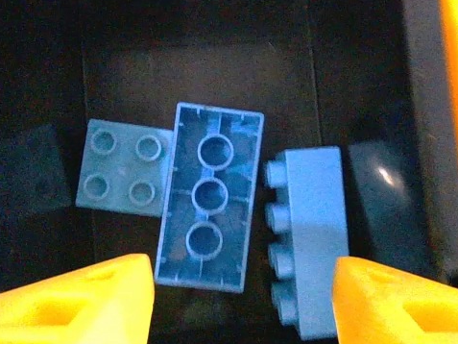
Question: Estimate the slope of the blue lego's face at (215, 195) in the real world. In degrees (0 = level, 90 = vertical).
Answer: 3°.

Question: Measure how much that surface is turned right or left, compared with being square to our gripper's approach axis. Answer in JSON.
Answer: {"direction": "right", "degrees": 5}

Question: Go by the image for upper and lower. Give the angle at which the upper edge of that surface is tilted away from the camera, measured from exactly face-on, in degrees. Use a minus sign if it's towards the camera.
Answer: 0

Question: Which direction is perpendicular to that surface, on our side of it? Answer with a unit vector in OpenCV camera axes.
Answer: [0.03, -0.07, -1.00]

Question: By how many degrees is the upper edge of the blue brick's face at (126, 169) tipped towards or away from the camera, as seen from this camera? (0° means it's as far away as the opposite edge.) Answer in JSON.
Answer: {"direction": "away", "degrees": 2}

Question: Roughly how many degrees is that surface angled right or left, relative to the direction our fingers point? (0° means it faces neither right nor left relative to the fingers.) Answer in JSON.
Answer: {"direction": "right", "degrees": 7}

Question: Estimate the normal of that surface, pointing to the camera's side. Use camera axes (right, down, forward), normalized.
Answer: [0.06, -0.03, -1.00]

